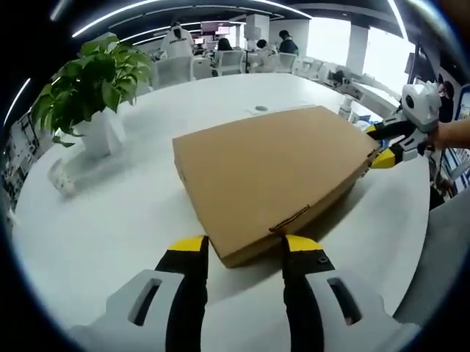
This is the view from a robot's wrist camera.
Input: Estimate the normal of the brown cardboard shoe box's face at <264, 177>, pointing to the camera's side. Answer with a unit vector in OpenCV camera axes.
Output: (-0.02, -0.67, -0.75)
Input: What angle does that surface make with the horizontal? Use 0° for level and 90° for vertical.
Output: 1°
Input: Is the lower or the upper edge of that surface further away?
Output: the upper edge
